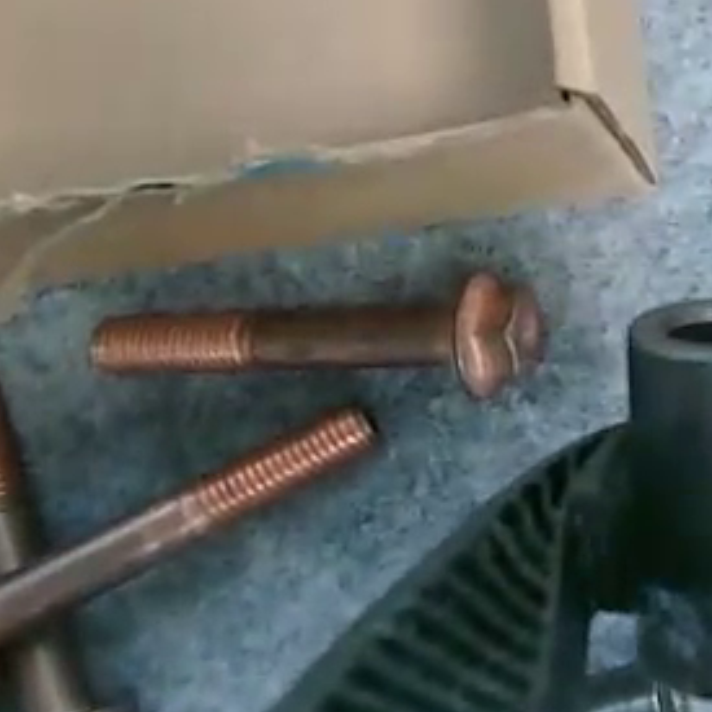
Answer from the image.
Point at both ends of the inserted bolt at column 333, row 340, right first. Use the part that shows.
column 545, row 332 and column 91, row 348
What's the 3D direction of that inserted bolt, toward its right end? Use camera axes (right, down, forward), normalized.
[0.86, -0.02, -0.51]
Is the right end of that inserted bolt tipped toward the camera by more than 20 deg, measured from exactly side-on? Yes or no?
yes
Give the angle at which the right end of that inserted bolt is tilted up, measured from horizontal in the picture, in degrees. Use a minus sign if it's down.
2
